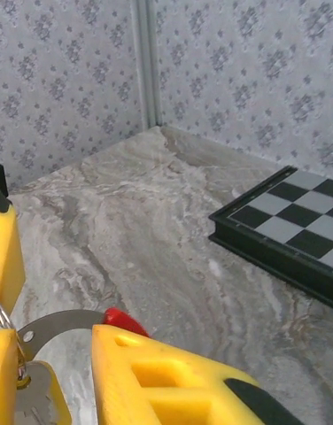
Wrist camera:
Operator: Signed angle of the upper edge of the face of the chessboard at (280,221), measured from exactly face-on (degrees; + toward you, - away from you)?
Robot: -52
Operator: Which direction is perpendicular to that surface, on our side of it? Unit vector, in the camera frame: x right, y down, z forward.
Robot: [-0.05, -0.80, -0.60]
